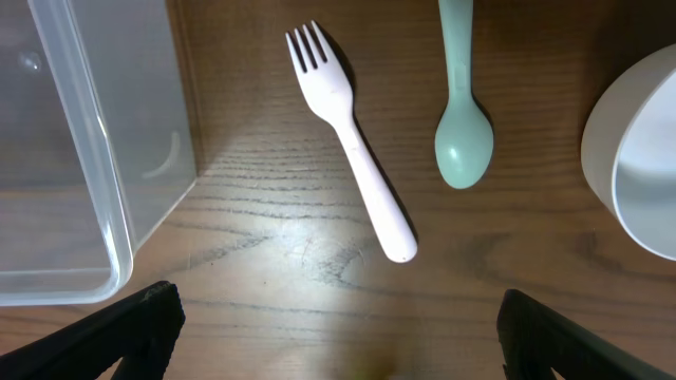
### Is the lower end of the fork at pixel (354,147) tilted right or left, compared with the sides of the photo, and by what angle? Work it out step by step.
Ends: lower (407,260); upper (298,27)
Result: Right by 25°

